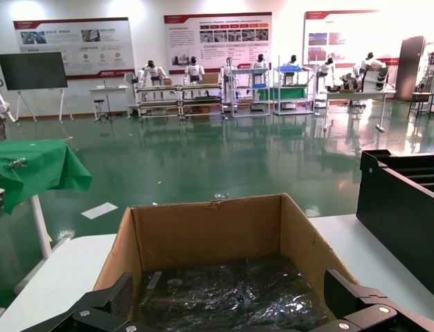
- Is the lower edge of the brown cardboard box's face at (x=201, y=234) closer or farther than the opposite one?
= Farther.
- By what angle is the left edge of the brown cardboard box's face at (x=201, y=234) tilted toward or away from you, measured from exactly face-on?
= 2 degrees toward me.
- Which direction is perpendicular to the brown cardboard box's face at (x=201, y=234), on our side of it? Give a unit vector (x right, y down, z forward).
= x=0.08, y=0.31, z=-0.95
